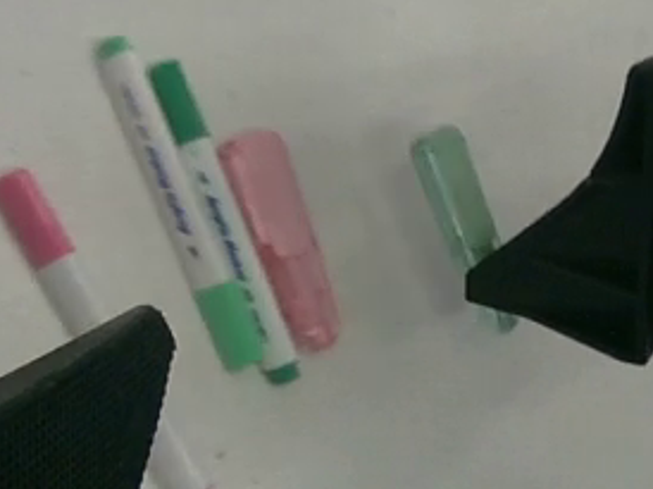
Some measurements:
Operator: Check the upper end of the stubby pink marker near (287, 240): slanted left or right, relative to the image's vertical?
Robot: Left
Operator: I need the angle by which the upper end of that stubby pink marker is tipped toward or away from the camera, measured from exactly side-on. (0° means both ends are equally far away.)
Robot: 1 degree away from the camera
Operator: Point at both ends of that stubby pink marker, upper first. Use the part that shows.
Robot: (251, 130) and (322, 349)
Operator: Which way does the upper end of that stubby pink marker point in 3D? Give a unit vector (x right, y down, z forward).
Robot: (-0.31, -0.95, 0.00)
